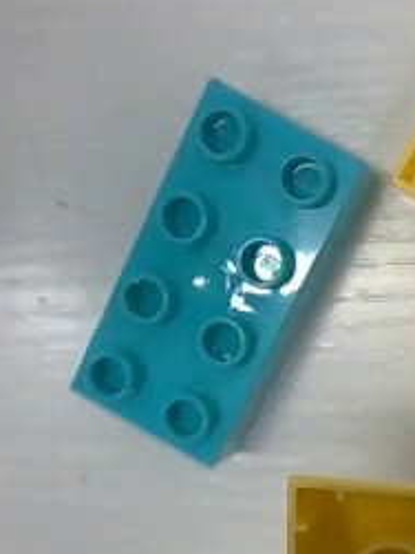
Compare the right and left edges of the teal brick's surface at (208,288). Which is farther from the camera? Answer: Left.
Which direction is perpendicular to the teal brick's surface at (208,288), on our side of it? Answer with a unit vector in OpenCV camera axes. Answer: x=-0.30, y=-0.01, z=-0.95
